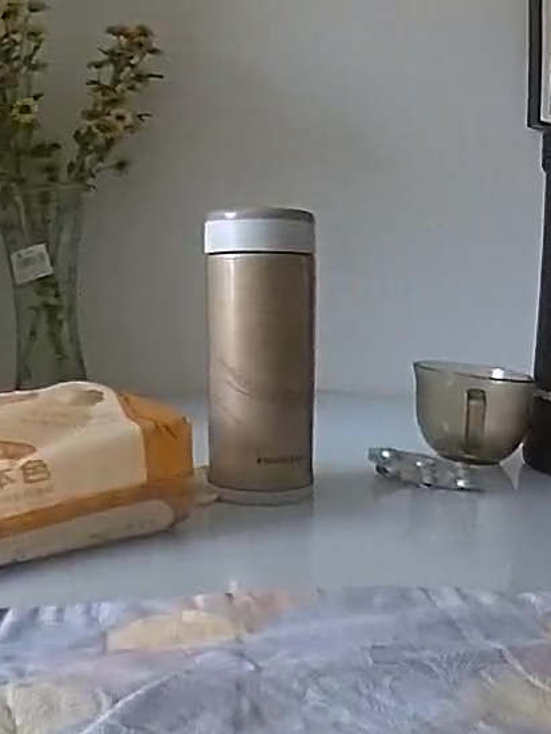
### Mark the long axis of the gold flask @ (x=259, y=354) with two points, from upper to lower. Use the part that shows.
(x=261, y=207) and (x=257, y=503)

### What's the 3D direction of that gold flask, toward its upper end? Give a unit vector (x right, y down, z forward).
[0.02, -1.00, -0.09]

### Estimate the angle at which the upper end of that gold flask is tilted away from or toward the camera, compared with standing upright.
away from the camera by 1 deg

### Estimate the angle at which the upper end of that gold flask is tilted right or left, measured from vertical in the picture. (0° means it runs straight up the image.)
right by 1 deg

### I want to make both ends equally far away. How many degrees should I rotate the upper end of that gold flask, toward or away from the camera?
turn it away from the camera by 4 deg

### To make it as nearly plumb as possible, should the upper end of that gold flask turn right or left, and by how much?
0 deg

